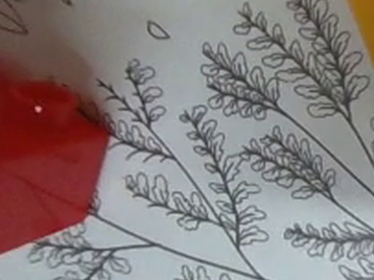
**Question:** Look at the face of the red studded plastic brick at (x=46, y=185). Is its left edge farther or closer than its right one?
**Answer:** closer

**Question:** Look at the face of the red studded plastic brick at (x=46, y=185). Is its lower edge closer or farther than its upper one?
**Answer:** farther

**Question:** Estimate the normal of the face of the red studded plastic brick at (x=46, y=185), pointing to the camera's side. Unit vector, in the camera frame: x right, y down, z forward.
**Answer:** x=0.77, y=0.44, z=-0.46

